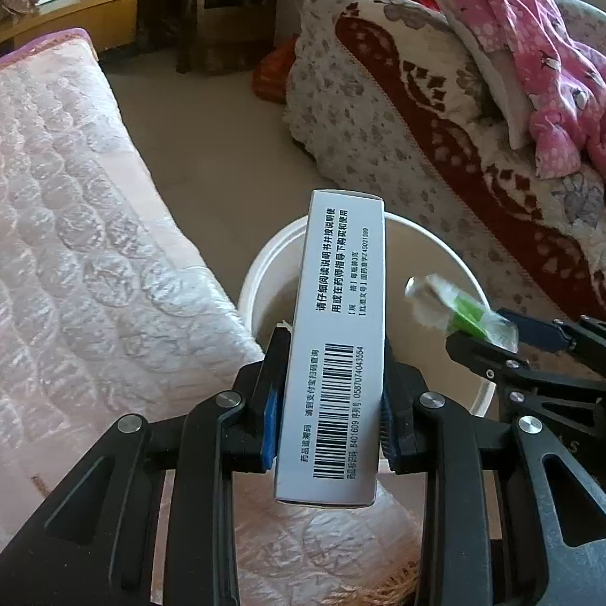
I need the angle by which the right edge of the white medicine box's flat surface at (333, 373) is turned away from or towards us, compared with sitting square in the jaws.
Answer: 6° away
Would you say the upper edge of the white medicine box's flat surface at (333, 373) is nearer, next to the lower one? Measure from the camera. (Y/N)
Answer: N
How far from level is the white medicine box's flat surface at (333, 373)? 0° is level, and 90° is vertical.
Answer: 8°
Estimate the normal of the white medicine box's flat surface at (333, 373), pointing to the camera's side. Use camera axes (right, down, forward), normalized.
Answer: (0.06, -0.37, -0.93)
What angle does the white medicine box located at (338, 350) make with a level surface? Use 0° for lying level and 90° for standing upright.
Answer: 6°
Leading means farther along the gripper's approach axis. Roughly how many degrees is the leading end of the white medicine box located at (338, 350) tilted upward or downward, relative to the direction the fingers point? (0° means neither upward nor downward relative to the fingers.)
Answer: 45° up
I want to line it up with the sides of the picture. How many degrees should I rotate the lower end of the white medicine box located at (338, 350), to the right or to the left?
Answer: Turn it 4° right
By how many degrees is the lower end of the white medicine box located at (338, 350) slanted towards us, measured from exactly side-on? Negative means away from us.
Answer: 18
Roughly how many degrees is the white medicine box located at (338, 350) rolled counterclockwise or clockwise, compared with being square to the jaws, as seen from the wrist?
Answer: 6° CW
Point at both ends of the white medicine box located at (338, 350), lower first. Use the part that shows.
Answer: (326, 507) and (347, 191)
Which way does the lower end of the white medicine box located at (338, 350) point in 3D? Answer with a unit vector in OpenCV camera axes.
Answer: (-0.11, 0.92, -0.37)
